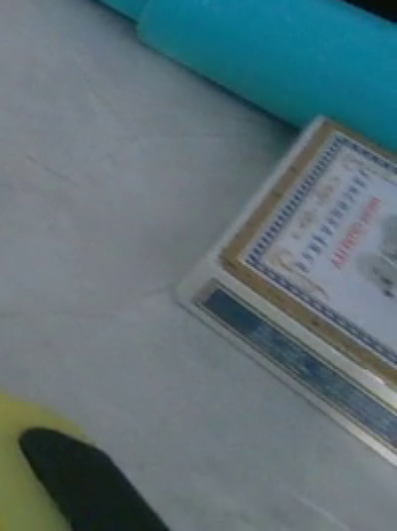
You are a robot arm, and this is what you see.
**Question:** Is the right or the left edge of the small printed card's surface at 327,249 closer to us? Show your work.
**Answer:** Normal (right, down, forward): [0.41, -0.51, -0.76]
Result: left

